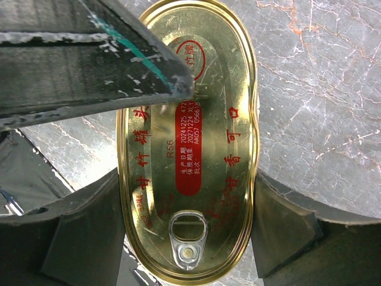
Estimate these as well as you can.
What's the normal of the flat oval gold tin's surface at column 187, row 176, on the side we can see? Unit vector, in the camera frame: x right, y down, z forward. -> (0.00, 0.05, -1.00)
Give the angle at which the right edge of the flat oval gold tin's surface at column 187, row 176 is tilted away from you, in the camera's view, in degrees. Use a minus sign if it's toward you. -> -1
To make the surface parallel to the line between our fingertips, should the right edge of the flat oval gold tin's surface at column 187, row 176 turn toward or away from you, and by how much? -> turn it 1° away from me
